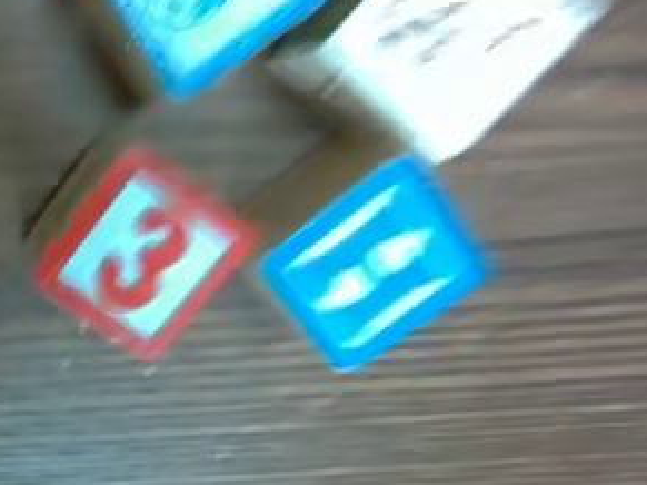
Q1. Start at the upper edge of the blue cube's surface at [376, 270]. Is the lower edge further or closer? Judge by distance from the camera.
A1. further

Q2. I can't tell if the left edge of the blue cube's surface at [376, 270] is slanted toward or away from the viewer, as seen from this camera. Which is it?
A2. toward

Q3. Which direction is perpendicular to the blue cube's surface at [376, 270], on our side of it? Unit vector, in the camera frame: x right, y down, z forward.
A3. (0.37, 0.20, -0.91)

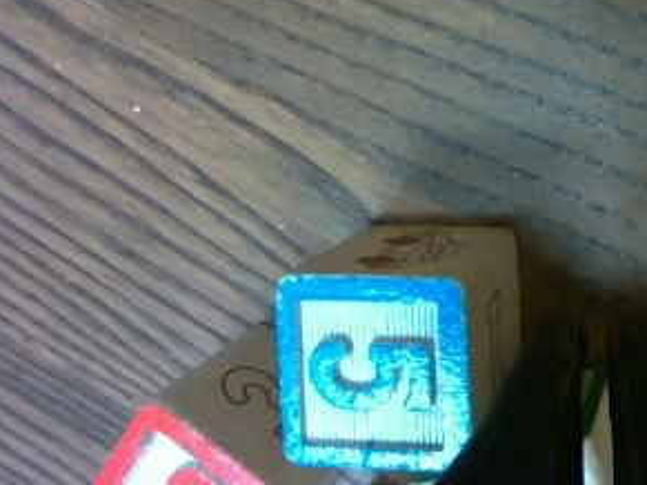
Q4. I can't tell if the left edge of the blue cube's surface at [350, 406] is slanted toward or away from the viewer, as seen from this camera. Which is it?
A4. away

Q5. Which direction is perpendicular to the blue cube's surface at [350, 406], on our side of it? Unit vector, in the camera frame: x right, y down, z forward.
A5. (-0.49, 0.24, -0.84)

